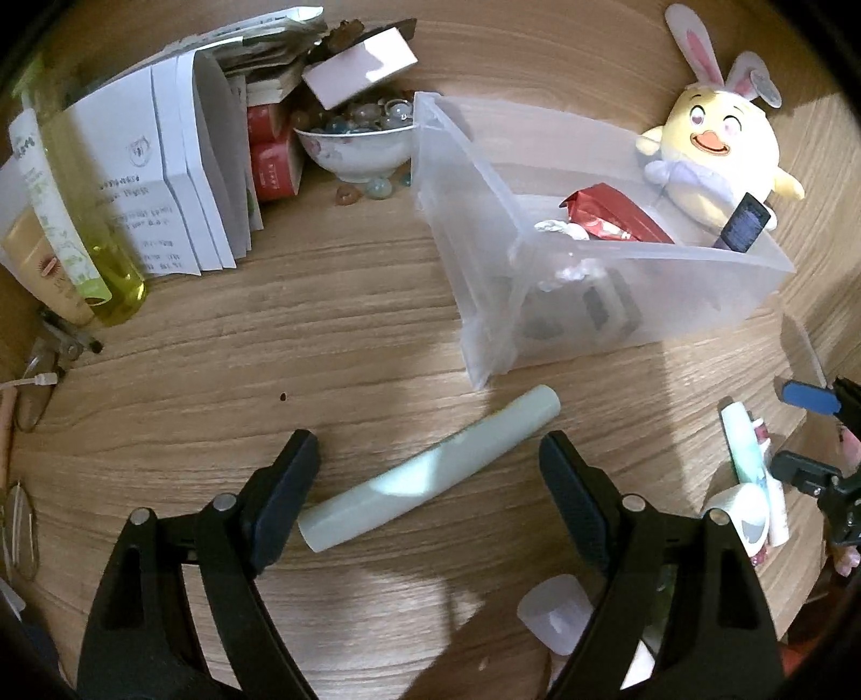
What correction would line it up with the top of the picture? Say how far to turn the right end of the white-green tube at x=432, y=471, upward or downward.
turn it 29 deg down
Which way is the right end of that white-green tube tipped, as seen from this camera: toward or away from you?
away
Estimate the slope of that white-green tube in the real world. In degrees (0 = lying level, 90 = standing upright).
1 deg
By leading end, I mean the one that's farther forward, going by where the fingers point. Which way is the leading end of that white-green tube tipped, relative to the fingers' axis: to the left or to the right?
right
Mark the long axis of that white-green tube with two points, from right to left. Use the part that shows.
x=555, y=393 and x=303, y=536
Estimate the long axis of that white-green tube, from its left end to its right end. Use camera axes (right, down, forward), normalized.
(0.85, -0.39, 0.36)
